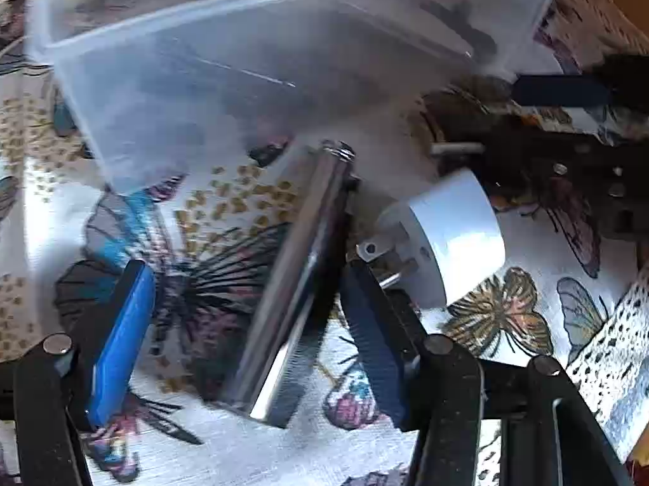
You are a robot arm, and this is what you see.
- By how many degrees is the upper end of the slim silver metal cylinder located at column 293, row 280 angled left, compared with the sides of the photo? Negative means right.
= -20
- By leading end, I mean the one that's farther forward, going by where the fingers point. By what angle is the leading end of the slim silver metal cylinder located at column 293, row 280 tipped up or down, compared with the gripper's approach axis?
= up by 38°
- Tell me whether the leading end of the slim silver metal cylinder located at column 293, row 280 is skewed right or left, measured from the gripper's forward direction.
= right
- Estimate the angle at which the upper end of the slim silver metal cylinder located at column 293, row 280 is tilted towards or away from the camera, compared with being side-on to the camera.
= away from the camera by 26°
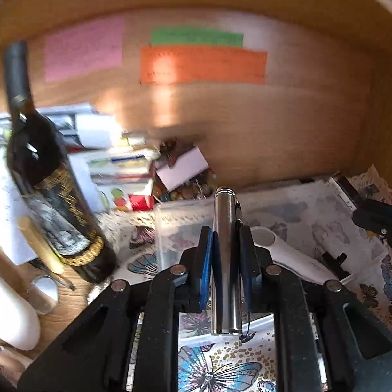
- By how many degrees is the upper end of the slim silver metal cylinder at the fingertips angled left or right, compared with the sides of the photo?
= left by 1°
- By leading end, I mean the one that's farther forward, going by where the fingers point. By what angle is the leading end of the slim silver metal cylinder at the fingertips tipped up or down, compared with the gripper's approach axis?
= up by 23°
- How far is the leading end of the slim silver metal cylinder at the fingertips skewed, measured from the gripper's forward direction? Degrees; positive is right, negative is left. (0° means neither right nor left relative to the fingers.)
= -1
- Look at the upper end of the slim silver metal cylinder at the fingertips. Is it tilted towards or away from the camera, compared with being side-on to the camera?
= away from the camera
